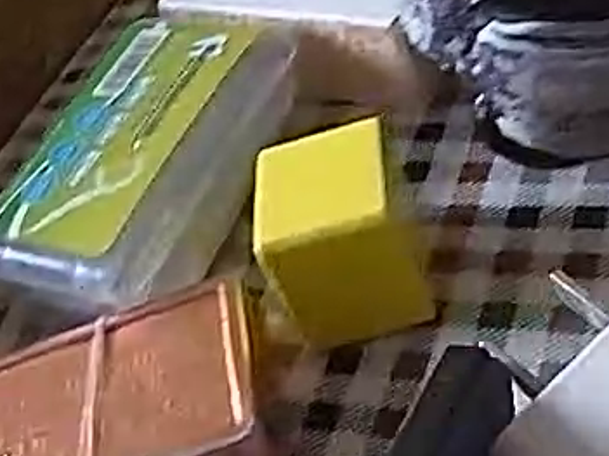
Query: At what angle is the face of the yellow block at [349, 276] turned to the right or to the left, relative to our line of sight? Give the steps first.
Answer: Normal (right, down, forward): [0.00, 0.64, -0.77]
Result: to the right by 3 deg
